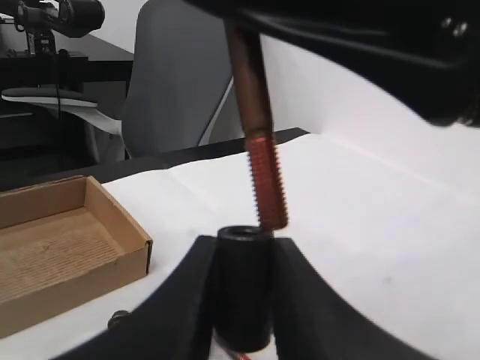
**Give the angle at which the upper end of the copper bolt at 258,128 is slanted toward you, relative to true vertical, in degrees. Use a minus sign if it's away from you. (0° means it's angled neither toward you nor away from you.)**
-16

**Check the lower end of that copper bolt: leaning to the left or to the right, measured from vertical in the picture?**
Right.

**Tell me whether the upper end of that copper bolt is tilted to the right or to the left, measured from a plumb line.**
Left.

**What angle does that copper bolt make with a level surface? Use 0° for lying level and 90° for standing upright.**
66 degrees.

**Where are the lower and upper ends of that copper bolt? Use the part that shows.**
277,229 and 239,21

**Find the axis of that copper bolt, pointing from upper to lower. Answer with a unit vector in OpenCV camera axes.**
[0.19, 0.96, 0.18]

